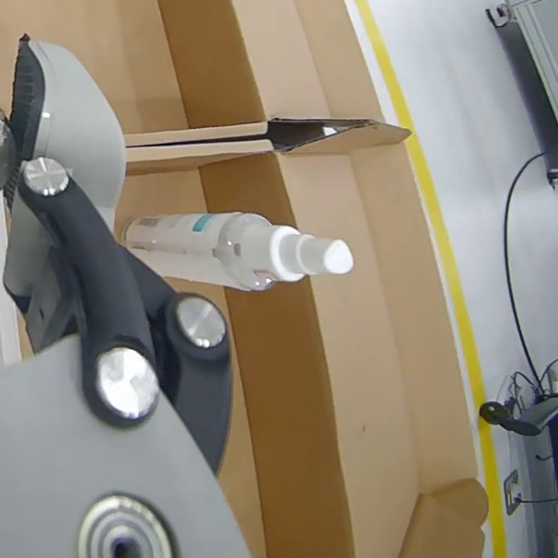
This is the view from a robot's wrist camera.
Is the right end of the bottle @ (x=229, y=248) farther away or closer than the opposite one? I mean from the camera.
Closer

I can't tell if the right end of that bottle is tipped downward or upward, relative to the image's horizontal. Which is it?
Down

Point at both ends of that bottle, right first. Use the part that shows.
(x=353, y=266) and (x=124, y=230)

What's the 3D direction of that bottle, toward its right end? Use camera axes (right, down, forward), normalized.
(0.86, 0.11, -0.50)

